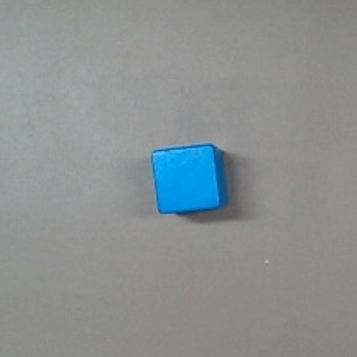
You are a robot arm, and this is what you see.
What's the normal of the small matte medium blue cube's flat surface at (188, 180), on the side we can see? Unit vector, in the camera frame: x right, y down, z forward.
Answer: [-0.18, -0.02, -0.98]
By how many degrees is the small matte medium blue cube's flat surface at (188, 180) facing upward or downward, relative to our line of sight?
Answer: 1 deg up
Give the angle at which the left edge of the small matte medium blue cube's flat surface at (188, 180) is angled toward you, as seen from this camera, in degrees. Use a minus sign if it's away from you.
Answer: -10
